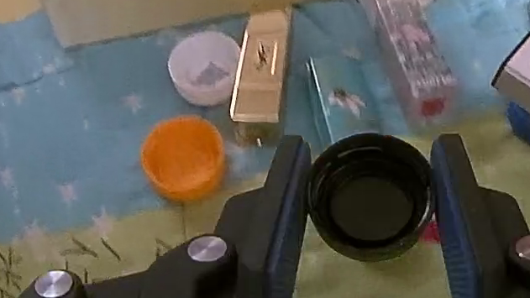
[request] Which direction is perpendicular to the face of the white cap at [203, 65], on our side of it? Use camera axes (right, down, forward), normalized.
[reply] (-0.11, -0.47, -0.88)
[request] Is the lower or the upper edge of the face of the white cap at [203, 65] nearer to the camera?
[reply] Lower
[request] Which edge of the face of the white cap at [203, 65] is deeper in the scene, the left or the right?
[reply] Left
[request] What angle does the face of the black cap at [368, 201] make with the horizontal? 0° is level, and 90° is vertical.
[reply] 21°
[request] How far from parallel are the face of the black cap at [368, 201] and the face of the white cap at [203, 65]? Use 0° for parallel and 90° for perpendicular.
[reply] 17°
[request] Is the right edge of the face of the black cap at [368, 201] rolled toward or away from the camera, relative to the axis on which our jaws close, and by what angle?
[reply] 1° away
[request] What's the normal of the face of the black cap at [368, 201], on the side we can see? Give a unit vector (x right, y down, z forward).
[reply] (-0.17, -0.20, -0.97)
